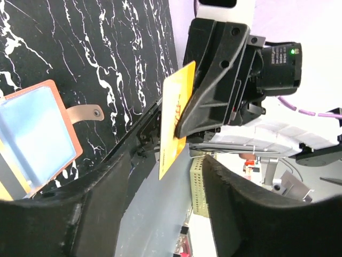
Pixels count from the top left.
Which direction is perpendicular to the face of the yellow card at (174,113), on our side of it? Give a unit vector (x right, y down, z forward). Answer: x=0.90, y=0.28, z=-0.34
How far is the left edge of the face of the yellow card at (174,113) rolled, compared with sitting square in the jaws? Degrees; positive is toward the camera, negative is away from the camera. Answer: 64
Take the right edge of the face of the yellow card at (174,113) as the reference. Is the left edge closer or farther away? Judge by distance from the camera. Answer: Closer.
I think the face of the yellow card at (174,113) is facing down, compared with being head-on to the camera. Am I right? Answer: Yep.
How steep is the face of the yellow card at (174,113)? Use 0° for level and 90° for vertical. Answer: 14°.
